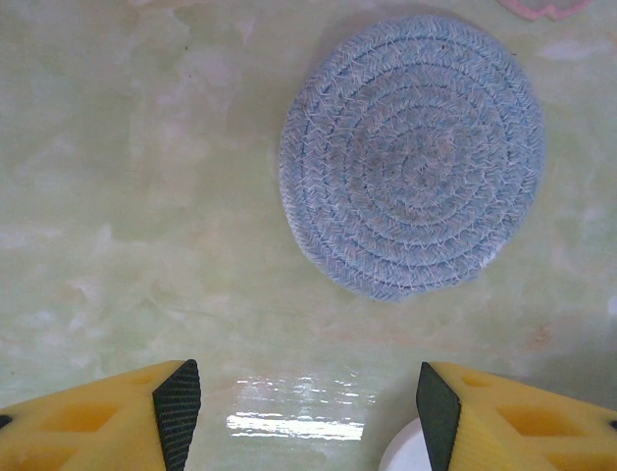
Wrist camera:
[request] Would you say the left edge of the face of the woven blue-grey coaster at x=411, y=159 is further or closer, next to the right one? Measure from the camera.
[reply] closer
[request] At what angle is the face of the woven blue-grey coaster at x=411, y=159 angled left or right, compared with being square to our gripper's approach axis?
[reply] right by 7 degrees
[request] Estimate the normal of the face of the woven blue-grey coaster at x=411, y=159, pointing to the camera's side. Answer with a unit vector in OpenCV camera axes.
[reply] x=0.12, y=0.17, z=-0.98
